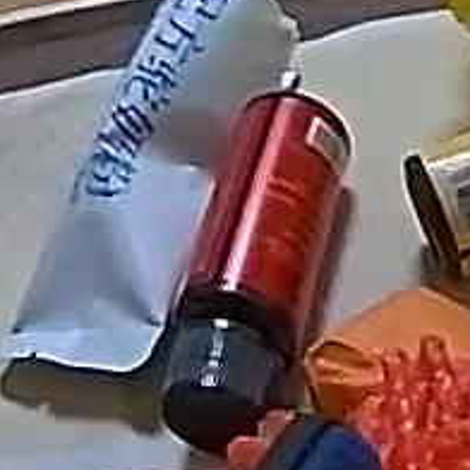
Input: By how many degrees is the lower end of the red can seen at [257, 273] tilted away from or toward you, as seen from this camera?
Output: 36 degrees toward me
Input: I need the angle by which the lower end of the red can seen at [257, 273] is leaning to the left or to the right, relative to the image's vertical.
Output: 15 degrees to the left
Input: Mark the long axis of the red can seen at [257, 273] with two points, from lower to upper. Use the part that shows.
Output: [213, 453] and [309, 94]
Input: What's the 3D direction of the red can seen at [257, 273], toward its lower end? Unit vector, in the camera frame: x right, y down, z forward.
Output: (-0.25, 0.76, -0.60)
